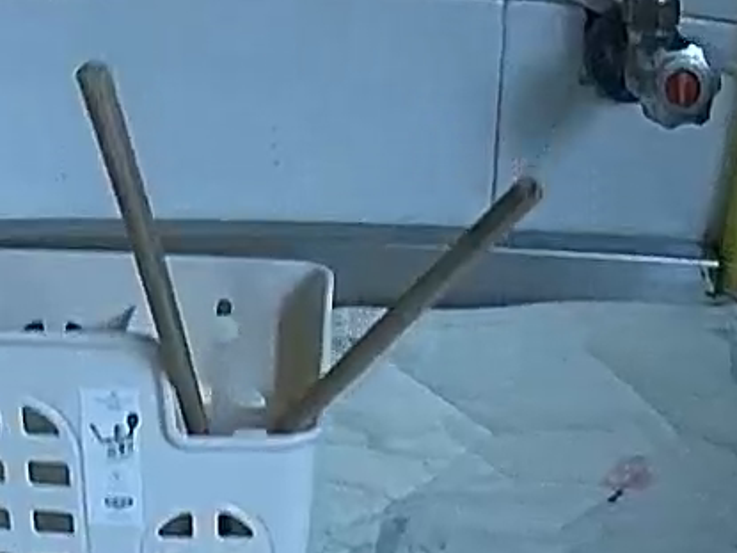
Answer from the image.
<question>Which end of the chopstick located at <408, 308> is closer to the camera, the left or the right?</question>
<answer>right</answer>
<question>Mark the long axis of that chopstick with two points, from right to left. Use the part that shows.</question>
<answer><536, 179> and <278, 436></answer>
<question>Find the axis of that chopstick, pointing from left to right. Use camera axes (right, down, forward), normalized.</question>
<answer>(0.55, -0.59, -0.59)</answer>
